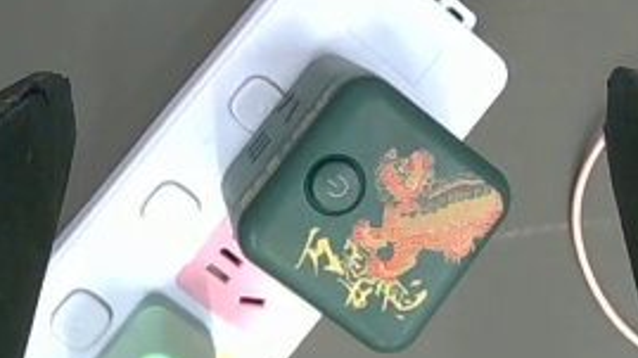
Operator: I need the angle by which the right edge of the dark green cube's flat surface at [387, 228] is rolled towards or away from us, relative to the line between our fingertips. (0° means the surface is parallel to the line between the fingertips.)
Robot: Away by 11 degrees.
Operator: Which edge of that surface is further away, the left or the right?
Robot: Right.
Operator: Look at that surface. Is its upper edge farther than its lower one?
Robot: No.
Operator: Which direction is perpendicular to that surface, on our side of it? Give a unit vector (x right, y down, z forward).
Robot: [0.16, 0.22, -0.96]
